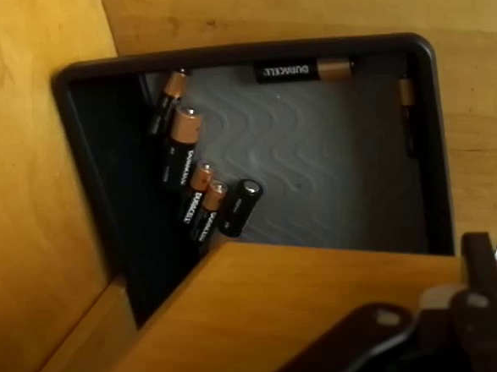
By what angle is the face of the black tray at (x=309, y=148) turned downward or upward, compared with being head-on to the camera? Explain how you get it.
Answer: Normal (right, down, forward): [-0.29, 0.45, -0.84]
Result: Down by 24°
